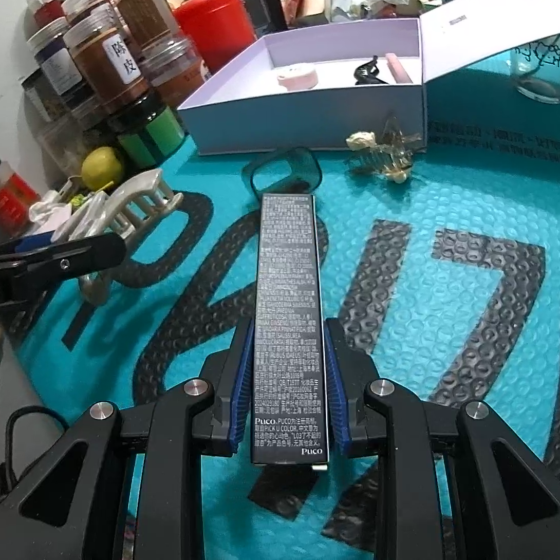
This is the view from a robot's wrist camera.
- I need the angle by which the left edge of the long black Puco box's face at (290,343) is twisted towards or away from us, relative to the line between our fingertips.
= 0 deg
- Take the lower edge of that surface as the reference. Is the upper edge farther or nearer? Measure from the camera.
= Farther
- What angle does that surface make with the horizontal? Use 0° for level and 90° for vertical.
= 17 deg
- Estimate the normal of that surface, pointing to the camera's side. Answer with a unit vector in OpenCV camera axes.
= x=-0.01, y=-0.51, z=-0.86
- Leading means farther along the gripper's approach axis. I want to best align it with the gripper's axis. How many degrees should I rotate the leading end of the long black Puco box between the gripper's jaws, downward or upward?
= Turn it downward by 38 deg
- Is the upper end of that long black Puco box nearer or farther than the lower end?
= Farther
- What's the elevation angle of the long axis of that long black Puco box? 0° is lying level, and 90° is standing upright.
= 3 deg
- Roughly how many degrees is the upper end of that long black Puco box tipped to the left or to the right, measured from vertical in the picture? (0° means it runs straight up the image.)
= 0 deg
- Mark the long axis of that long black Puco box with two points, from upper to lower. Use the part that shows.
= (289,194) and (287,467)
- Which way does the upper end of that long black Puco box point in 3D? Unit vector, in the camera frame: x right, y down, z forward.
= x=0.02, y=-0.86, z=0.50
